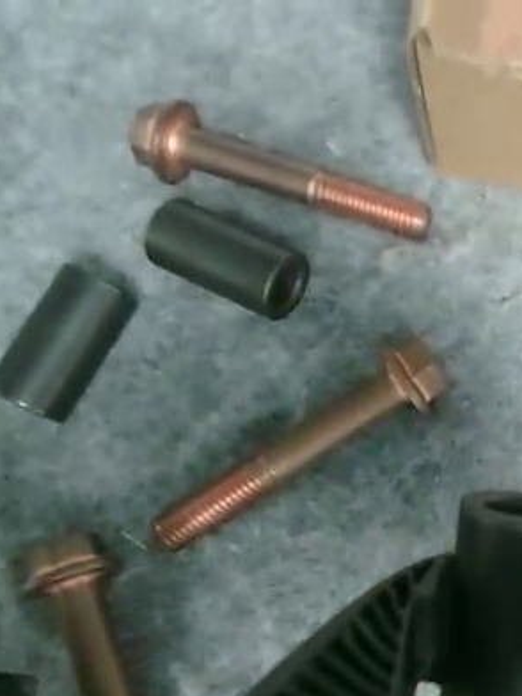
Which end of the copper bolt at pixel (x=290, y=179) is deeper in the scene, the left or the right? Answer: the left end
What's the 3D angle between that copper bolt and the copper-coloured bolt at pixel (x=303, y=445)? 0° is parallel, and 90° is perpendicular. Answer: 52°
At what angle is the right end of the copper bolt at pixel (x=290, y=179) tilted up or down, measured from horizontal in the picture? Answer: down by 18°
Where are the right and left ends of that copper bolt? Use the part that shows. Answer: (x=429, y=224) and (x=131, y=129)
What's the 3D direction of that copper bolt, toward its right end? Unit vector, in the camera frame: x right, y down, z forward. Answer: (0.90, 0.28, -0.33)
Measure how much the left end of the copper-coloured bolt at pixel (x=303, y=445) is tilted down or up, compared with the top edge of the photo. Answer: down by 33°
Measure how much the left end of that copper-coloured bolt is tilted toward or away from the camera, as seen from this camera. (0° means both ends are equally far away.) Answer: away from the camera by 8°
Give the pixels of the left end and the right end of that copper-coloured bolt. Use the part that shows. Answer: (x=156, y=542) and (x=436, y=358)
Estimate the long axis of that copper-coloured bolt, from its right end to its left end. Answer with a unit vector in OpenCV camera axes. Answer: (-0.82, 0.56, 0.11)
